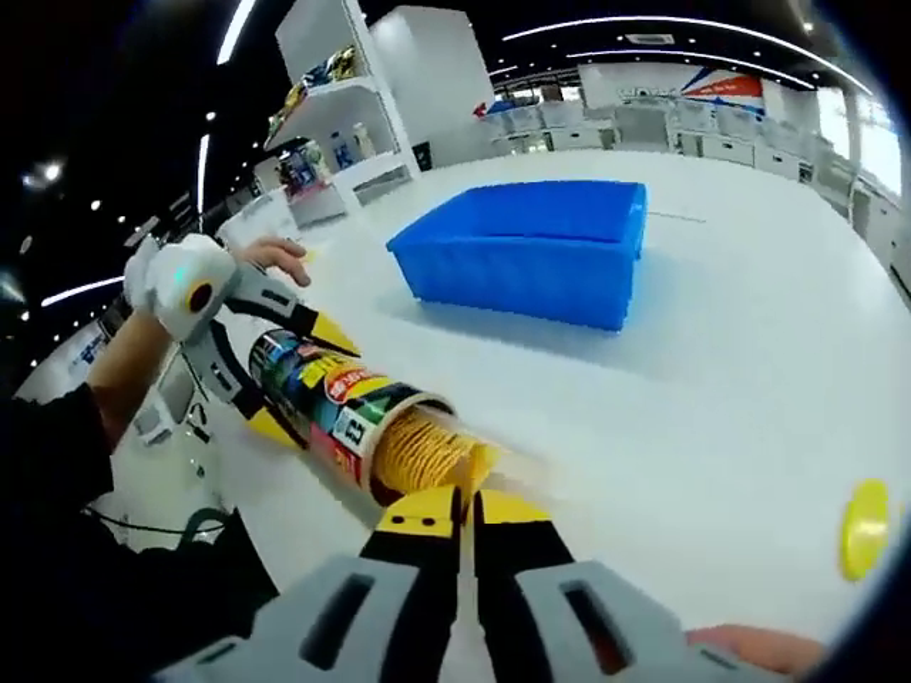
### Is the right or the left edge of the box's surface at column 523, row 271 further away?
Left.

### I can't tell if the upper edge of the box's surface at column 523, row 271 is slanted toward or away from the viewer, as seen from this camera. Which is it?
Toward.

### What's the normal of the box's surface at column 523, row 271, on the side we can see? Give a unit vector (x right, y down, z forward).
(-0.51, 0.73, -0.46)

